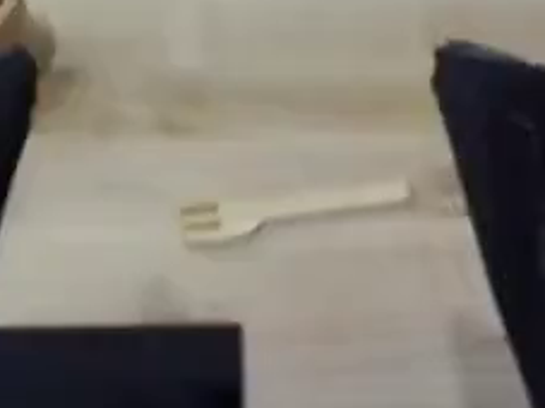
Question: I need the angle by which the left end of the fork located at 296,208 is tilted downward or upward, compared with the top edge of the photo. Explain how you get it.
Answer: Ends: left 181,228; right 411,188
Result: 10° down

